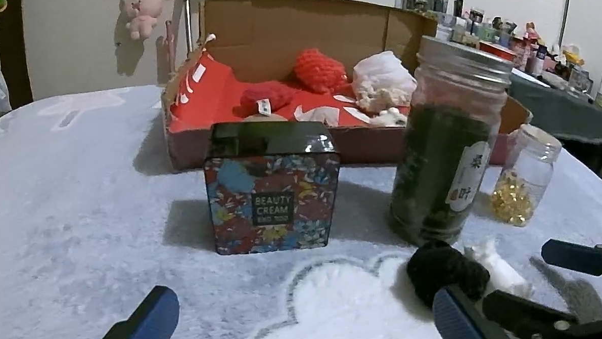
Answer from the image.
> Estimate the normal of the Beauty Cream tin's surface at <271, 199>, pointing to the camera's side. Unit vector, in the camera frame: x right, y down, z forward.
[0.18, 0.51, -0.84]
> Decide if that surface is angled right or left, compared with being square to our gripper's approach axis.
right
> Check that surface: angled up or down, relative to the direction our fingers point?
down
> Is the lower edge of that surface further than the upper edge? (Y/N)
Y
